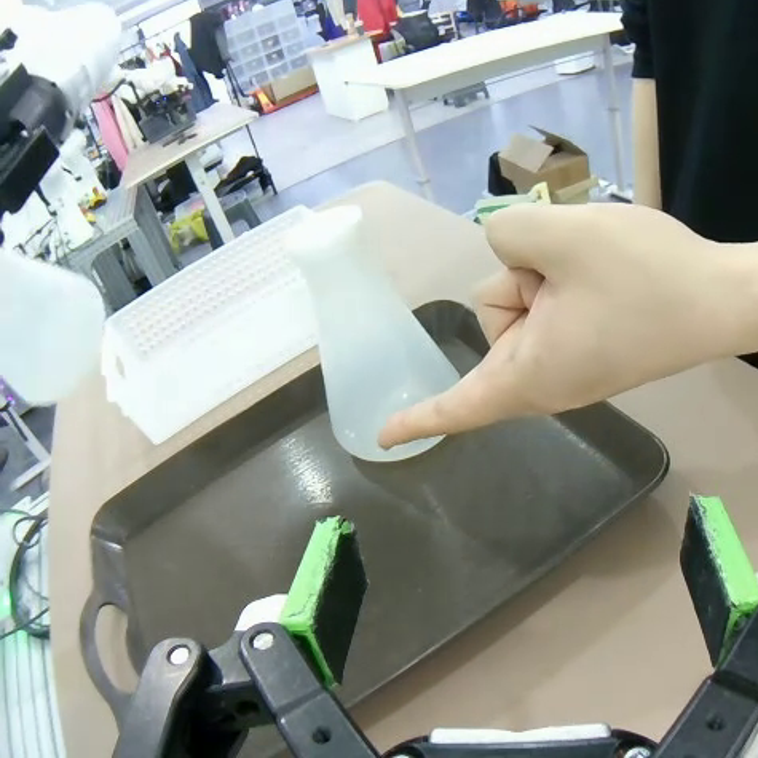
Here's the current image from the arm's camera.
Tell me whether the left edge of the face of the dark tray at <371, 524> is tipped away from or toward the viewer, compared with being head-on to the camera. away
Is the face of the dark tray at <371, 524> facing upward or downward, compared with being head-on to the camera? up
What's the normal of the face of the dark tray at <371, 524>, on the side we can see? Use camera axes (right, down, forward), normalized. x=-0.34, y=-0.72, z=-0.60
